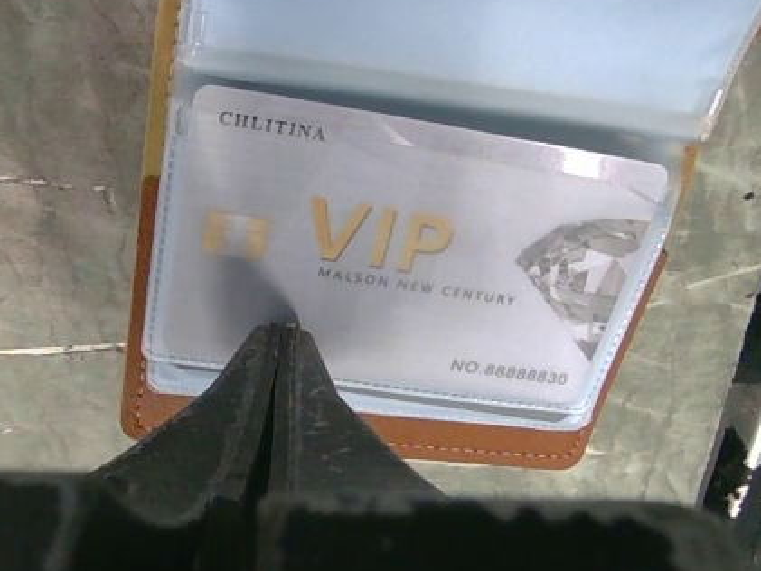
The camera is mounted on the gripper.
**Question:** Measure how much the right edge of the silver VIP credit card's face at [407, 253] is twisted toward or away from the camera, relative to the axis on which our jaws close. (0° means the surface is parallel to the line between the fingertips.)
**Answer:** away from the camera by 5 degrees

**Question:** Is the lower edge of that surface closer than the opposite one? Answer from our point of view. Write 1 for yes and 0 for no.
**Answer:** 0

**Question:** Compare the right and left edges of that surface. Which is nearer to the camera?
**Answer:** the left edge

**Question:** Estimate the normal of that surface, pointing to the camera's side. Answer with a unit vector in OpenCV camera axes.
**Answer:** (0.15, 0.49, -0.86)

